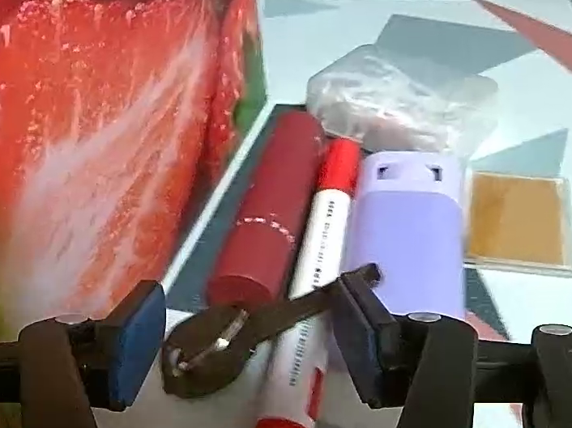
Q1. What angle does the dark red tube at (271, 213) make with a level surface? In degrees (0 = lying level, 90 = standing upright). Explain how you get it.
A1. Ends: upper (305, 112); lower (237, 314)
Axis, lower to upper (right, down, forward): [0.20, -0.64, 0.74]
Up: [-0.08, -0.76, -0.65]
Result: 1 degree

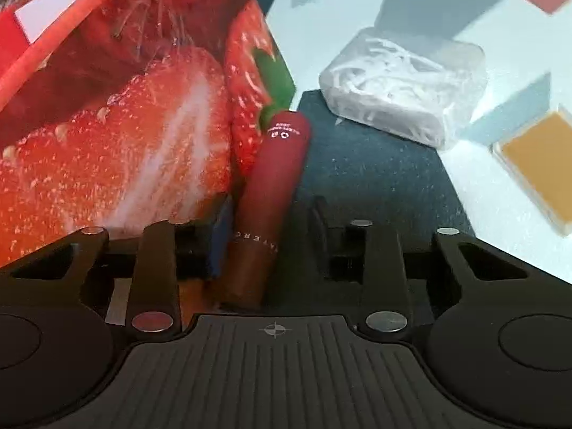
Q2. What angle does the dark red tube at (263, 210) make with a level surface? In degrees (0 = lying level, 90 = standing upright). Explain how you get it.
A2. Ends: lower (233, 308); upper (293, 111)
Axis, upper to lower (right, down, forward): [-0.22, 0.86, -0.46]
Up: [-0.36, -0.53, -0.77]
Result: 1 degree

